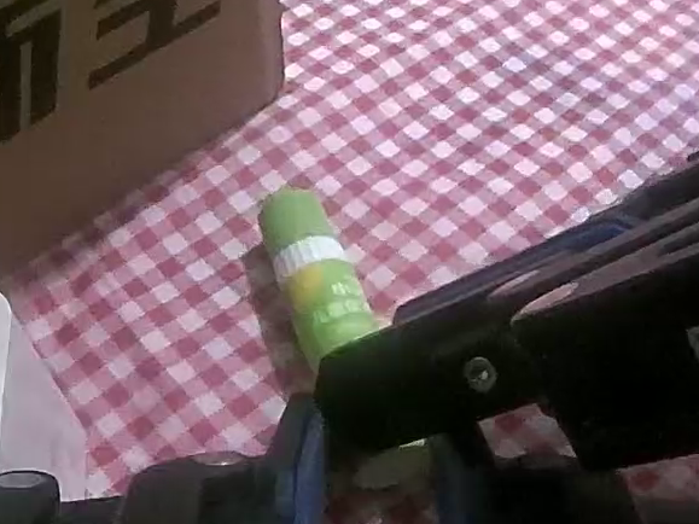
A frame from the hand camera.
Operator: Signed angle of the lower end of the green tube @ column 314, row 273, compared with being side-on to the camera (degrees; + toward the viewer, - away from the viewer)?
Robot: 38
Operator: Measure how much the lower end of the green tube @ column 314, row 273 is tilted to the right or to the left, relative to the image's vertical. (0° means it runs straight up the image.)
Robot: right by 21°
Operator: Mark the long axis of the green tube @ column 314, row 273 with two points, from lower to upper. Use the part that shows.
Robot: column 347, row 358 and column 281, row 187
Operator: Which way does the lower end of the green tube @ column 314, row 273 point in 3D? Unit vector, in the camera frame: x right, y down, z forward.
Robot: [0.31, 0.73, -0.60]
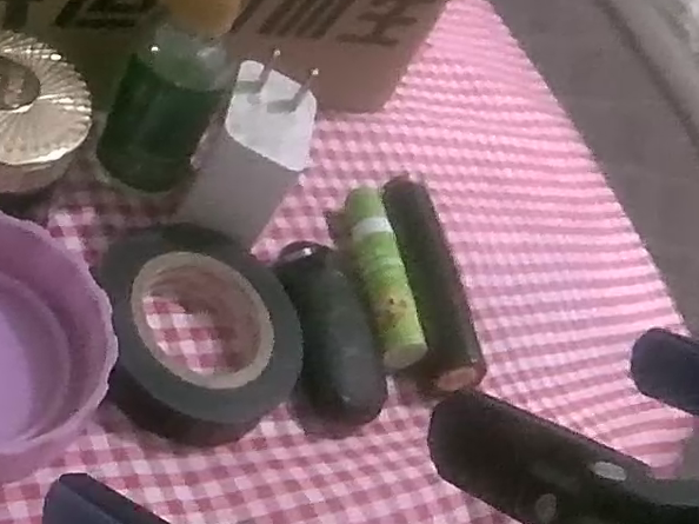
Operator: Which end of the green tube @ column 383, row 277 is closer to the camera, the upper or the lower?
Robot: lower
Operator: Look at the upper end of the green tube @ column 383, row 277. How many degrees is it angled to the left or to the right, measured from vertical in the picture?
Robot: left by 17°
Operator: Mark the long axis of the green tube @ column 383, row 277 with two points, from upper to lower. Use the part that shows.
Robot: column 354, row 188 and column 408, row 368
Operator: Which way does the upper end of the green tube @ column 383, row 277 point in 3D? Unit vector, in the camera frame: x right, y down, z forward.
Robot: [-0.25, -0.79, 0.56]
